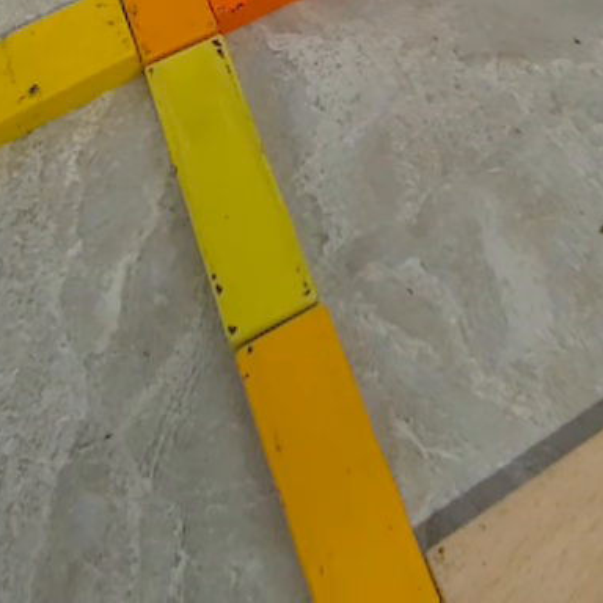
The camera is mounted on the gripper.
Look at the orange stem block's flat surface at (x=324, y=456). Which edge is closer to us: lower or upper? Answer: the lower edge
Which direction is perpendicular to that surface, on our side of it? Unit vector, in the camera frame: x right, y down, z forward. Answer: x=-0.09, y=-0.30, z=-0.95
